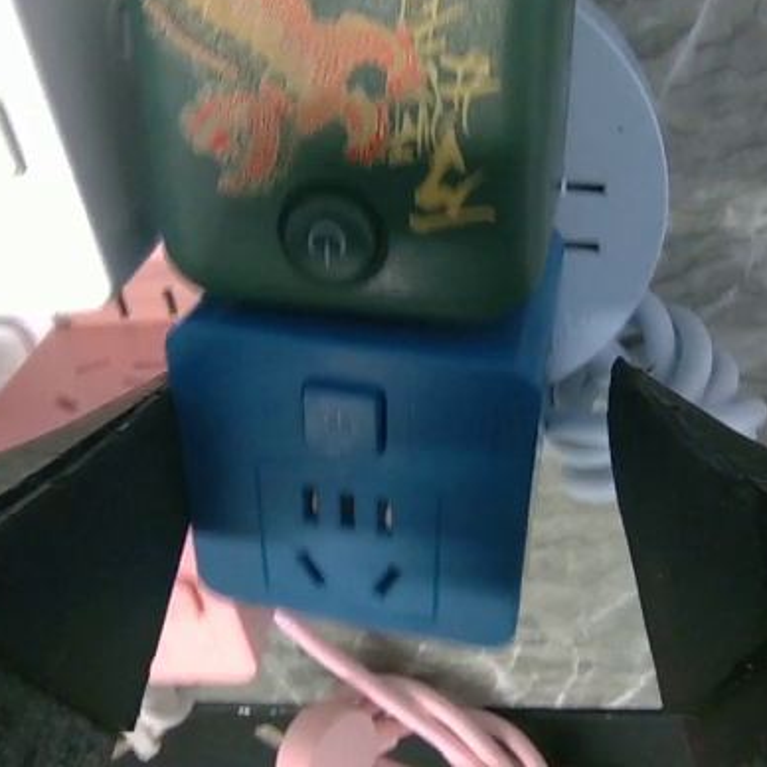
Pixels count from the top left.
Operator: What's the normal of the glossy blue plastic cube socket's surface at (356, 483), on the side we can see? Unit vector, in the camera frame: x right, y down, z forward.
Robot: [-0.23, 0.52, -0.82]
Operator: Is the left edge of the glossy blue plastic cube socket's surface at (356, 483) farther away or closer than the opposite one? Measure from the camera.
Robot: farther away
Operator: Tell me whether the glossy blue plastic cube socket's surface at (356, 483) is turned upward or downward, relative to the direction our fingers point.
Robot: up
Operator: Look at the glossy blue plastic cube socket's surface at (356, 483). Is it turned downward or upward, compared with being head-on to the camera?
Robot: down
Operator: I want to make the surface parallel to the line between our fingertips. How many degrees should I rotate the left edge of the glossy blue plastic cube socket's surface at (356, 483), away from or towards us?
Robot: turn it 10 degrees towards us
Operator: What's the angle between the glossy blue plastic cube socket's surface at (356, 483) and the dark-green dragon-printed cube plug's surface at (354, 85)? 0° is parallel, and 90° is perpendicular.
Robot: 1 degree
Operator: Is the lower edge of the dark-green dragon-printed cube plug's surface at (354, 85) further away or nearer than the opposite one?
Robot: further away
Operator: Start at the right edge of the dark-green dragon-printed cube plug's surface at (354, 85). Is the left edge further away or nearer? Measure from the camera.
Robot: further away
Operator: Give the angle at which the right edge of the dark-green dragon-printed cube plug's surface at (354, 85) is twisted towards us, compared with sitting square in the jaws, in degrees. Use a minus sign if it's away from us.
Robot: 9
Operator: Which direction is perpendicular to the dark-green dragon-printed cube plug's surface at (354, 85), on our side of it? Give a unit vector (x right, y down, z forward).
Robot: [-0.22, 0.52, -0.82]
